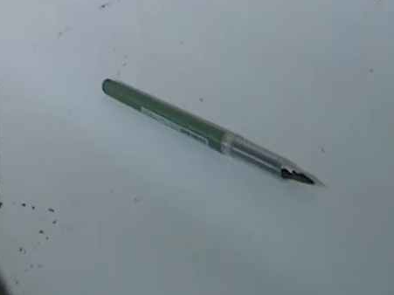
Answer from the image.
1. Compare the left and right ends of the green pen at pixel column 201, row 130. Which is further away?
Left
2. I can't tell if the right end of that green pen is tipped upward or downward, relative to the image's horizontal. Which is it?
Down
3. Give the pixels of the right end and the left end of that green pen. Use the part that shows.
column 319, row 185 and column 102, row 84
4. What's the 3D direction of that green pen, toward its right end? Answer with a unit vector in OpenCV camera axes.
x=0.88, y=0.31, z=-0.35
